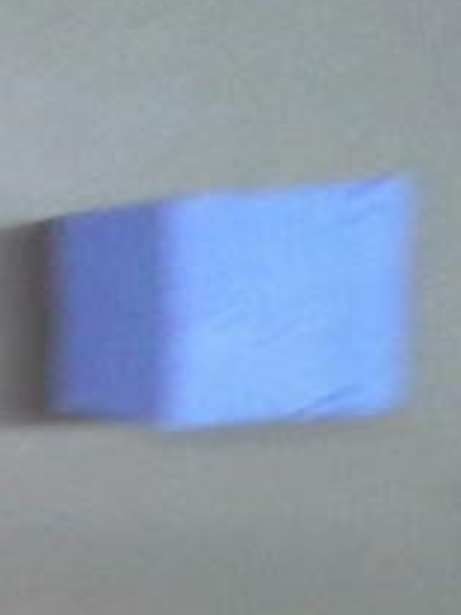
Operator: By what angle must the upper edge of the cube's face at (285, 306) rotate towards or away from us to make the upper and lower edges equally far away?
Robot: turn it 2 degrees away from us
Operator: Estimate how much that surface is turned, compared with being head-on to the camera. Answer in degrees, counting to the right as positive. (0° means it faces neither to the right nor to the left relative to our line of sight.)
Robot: 37
